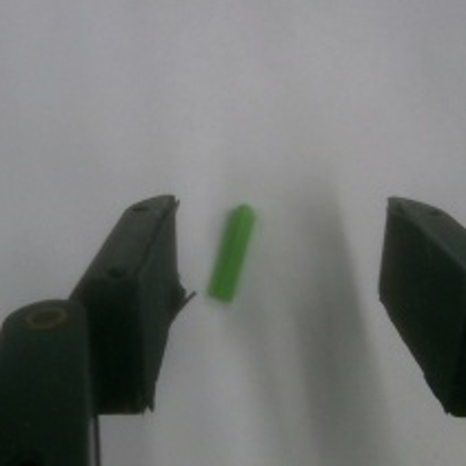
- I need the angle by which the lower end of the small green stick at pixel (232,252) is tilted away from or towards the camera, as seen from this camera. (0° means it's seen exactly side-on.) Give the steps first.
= Ends: lower (219,300); upper (244,204)
Axis, upper to lower (right, down, forward): x=-0.25, y=0.97, z=-0.07
Result: 2 degrees towards the camera
